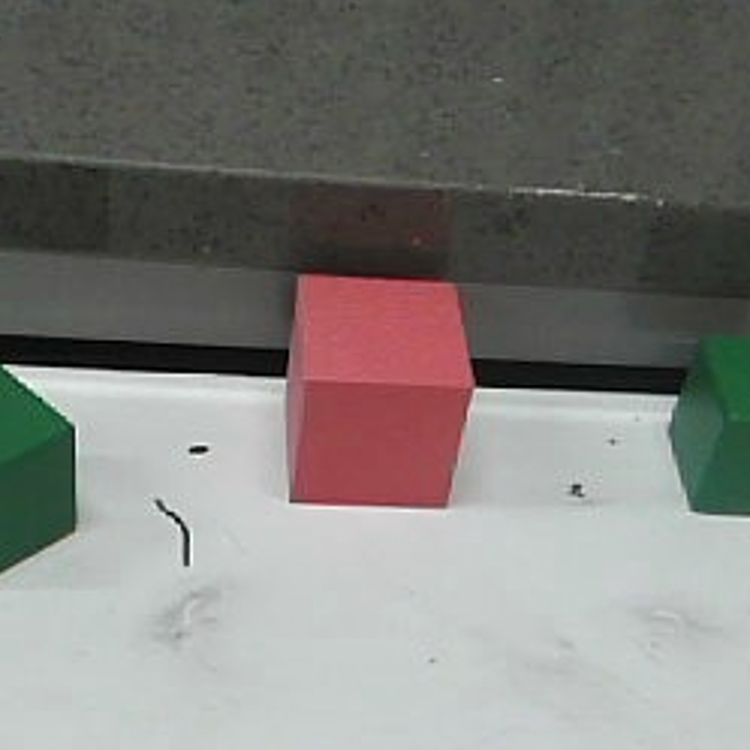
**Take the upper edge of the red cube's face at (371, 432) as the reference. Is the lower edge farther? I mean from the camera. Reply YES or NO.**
YES

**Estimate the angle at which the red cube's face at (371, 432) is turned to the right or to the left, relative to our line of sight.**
5° right

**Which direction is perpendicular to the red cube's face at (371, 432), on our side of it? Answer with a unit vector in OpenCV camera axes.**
(0.07, 0.65, -0.76)

